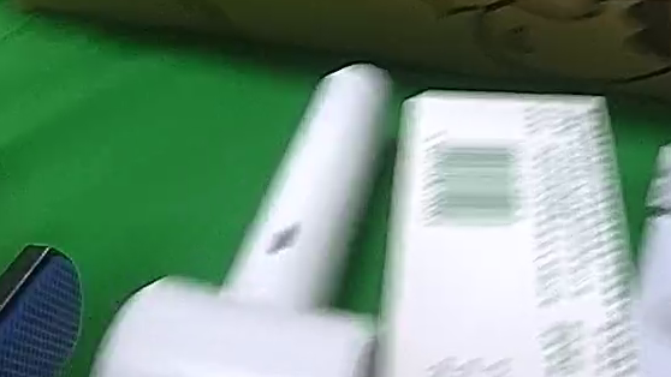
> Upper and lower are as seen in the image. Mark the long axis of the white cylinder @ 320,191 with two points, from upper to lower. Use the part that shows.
369,65 and 271,317
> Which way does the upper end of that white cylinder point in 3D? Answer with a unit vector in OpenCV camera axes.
x=0.25, y=-0.67, z=0.70
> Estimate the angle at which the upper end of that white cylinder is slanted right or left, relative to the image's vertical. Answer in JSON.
{"direction": "right", "degrees": 21}
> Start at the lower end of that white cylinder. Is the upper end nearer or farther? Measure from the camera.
Farther
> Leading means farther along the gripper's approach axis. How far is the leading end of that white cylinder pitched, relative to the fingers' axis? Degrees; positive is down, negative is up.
-17
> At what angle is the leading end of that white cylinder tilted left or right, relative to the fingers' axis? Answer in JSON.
{"direction": "right", "degrees": 12}
